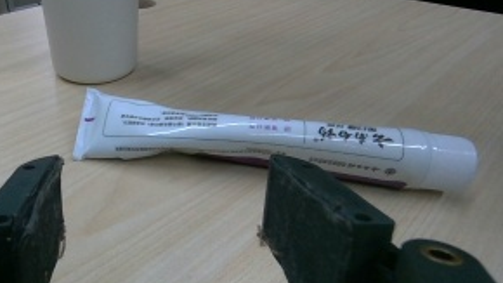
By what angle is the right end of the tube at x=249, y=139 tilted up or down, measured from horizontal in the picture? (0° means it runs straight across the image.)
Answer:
down by 6 degrees
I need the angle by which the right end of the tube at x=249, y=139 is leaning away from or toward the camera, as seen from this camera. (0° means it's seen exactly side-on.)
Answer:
away by 3 degrees
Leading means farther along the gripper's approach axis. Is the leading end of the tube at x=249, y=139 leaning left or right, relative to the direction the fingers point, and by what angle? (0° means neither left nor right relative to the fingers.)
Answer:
left by 75 degrees
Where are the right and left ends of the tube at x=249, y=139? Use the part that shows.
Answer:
x=478, y=163 and x=76, y=121
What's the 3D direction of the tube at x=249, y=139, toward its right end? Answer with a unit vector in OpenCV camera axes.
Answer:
(0.99, 0.11, 0.06)
